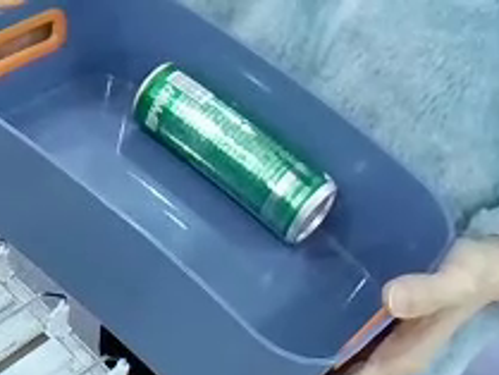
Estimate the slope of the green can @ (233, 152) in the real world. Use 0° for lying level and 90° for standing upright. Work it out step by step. Ends: right (321, 223); left (140, 87)
Axis, left to right (right, down, forward): x=0.77, y=0.59, z=-0.24
Up: x=0.27, y=-0.66, z=-0.70
Result: 1°
